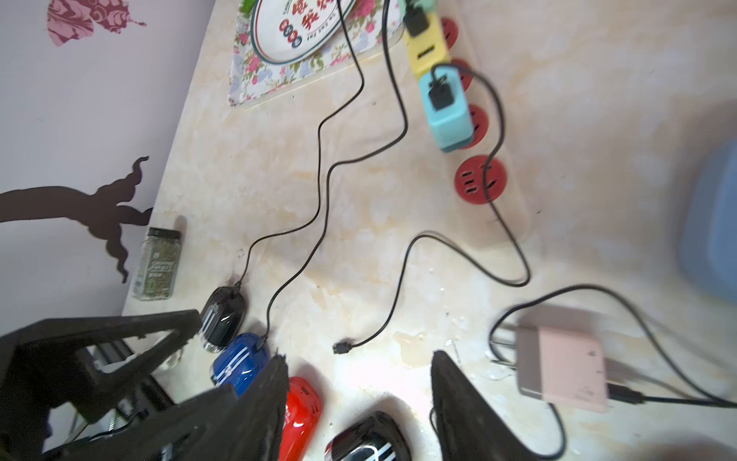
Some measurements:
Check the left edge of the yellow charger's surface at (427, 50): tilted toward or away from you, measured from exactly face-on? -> Away from me.
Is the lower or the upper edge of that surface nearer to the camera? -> The lower edge.
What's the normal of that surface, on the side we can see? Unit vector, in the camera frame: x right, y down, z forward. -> (-0.46, -0.08, -0.88)
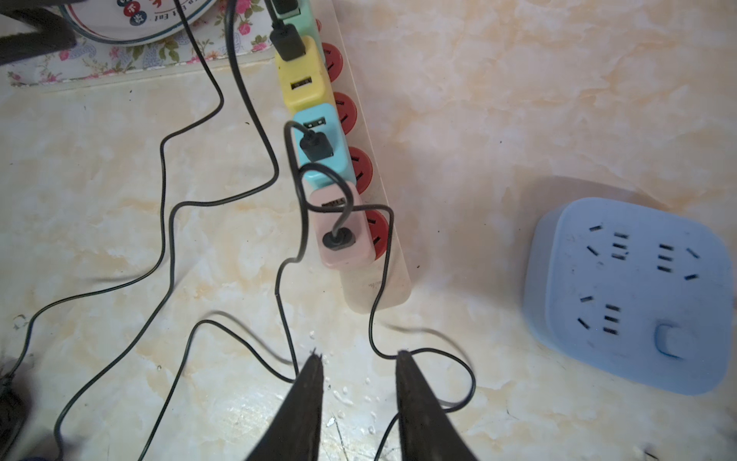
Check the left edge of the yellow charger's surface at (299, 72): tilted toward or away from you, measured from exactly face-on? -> Away from me.
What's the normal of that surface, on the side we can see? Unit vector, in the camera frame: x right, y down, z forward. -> (-0.12, -0.09, -0.99)
